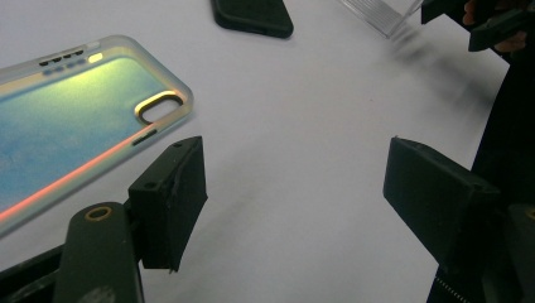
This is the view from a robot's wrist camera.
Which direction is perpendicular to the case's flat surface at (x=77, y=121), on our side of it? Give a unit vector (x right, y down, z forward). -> [0.35, -0.51, -0.79]
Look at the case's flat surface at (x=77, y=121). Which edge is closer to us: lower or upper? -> The lower edge
